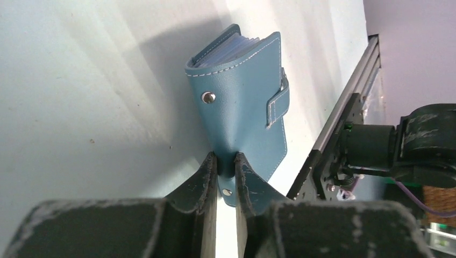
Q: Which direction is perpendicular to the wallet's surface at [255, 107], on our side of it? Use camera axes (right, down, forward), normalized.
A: x=0.78, y=0.27, z=-0.57
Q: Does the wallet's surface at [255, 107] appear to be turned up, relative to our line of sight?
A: no
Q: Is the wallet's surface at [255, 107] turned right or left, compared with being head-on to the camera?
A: right
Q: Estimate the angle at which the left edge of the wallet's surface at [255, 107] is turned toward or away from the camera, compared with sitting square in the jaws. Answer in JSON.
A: {"direction": "toward", "degrees": 51}
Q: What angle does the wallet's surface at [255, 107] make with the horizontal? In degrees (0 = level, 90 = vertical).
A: 16°
